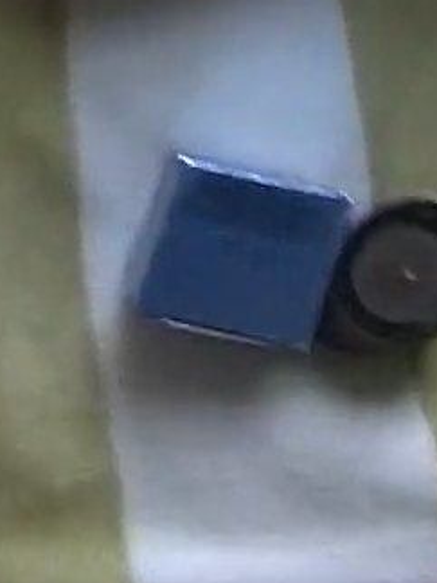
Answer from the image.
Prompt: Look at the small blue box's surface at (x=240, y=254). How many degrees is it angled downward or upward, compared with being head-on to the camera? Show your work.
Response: Normal (right, down, forward): (0.12, 0.14, -0.98)
Result: Down by 6 degrees.

